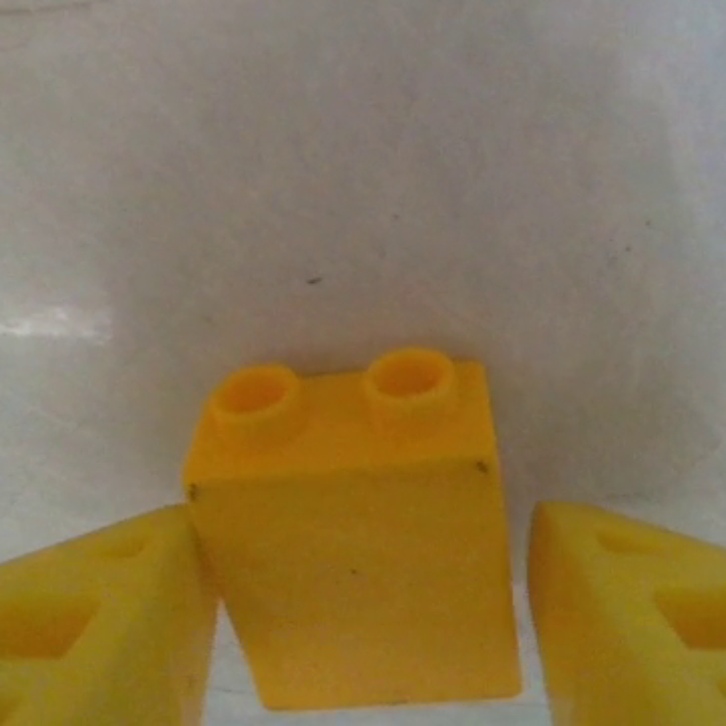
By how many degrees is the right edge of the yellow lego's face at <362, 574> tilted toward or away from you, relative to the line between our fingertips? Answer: 2 degrees toward me
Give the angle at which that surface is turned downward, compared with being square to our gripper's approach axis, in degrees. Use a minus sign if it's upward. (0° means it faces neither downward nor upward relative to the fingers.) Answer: 1
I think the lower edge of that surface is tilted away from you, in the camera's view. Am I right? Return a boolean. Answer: True
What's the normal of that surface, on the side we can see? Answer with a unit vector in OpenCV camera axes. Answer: [-0.04, 0.58, -0.82]
